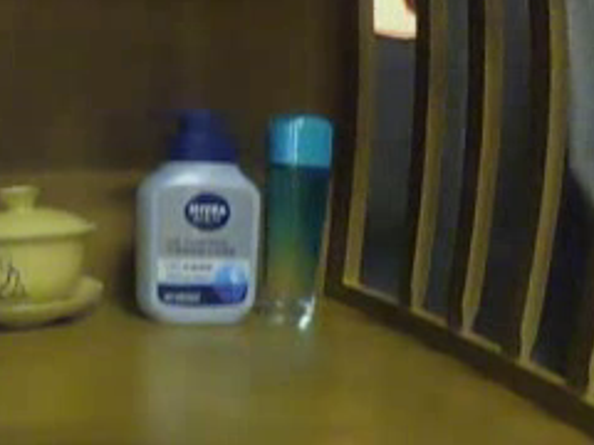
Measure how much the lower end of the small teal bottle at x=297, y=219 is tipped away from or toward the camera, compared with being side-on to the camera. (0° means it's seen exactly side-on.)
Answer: away by 7 degrees
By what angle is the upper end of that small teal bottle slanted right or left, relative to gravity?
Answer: left by 1 degree
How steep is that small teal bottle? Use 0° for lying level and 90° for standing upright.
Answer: 87 degrees
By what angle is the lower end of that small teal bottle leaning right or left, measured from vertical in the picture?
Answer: left by 4 degrees
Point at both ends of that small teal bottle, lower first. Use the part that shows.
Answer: x=288, y=325 and x=304, y=115
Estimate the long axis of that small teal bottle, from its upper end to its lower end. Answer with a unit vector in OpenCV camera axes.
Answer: x=-0.09, y=0.99, z=0.13
